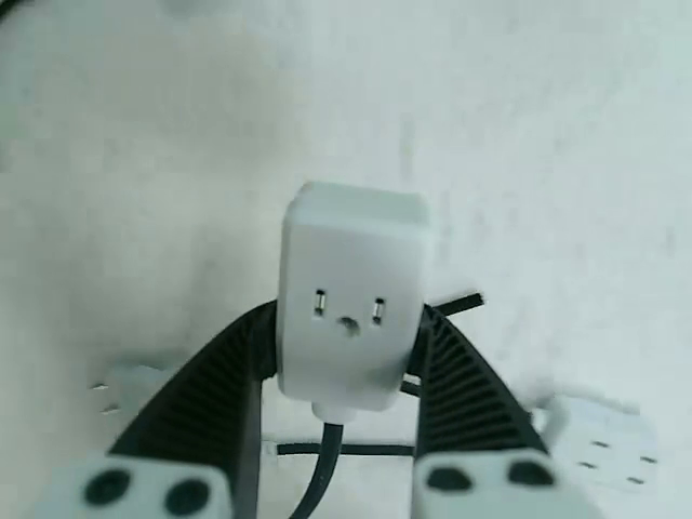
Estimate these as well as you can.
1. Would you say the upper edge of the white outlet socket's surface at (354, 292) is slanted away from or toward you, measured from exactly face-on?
toward
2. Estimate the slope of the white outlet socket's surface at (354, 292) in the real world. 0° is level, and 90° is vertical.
4°
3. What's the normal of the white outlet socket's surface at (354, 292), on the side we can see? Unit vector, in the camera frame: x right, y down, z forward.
[-0.11, 0.40, -0.91]
